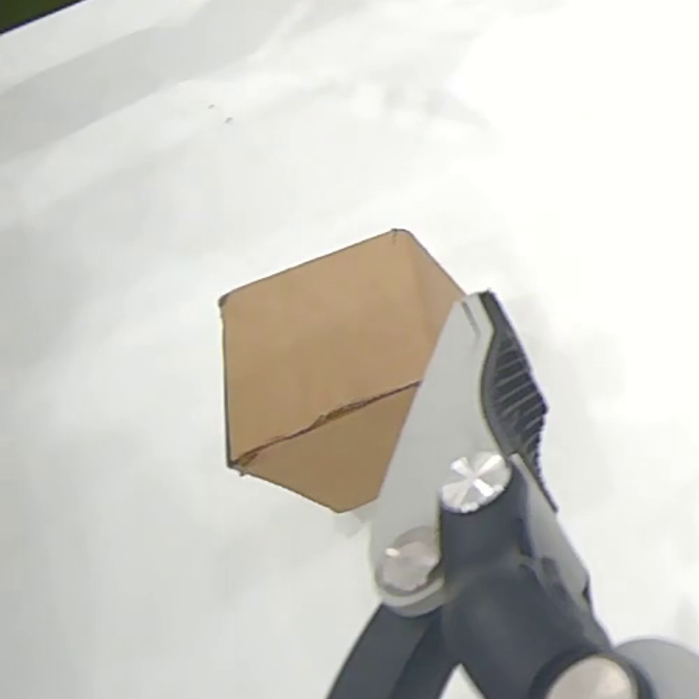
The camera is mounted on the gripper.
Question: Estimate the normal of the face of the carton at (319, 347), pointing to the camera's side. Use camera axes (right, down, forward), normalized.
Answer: (-0.50, -0.42, -0.76)

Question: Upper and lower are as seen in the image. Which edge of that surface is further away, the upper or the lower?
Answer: Upper.

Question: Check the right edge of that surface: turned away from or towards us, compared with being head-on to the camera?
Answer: Towards.

